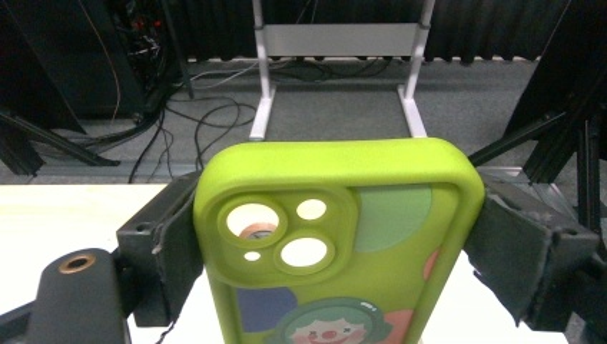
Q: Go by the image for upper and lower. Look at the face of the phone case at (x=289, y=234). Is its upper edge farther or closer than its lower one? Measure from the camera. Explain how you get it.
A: Normal (right, down, forward): [0.10, 0.50, -0.86]
Result: closer
